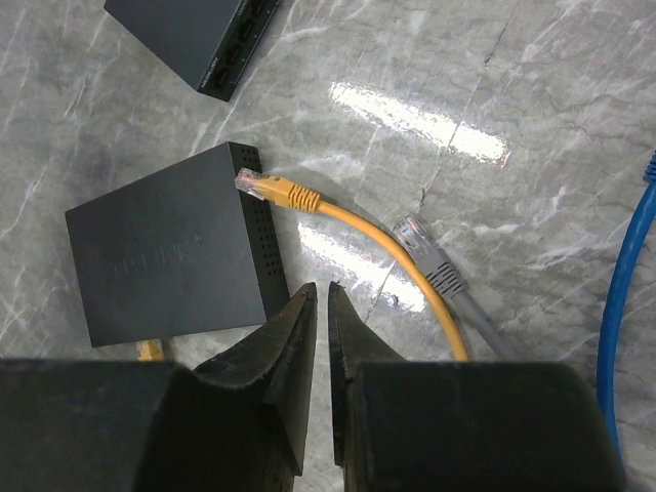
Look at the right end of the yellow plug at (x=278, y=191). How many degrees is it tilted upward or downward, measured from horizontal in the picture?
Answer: Down by 19°
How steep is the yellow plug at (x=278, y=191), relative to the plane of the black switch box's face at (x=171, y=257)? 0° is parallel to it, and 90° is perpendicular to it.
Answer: 18°
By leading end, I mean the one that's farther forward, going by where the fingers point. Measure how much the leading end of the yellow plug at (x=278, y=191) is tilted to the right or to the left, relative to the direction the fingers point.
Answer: Left by 72°
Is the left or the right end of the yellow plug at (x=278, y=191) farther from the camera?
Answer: Left
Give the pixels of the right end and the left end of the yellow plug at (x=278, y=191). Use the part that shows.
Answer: (x=318, y=205) and (x=236, y=177)
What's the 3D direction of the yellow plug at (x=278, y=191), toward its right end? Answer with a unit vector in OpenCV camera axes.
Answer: x=0.94, y=0.33, z=-0.11
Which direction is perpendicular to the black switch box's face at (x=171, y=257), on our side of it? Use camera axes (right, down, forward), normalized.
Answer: x=-0.46, y=0.08, z=-0.88
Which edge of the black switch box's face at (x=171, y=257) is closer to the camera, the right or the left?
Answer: Right
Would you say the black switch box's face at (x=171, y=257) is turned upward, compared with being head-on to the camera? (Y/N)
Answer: N
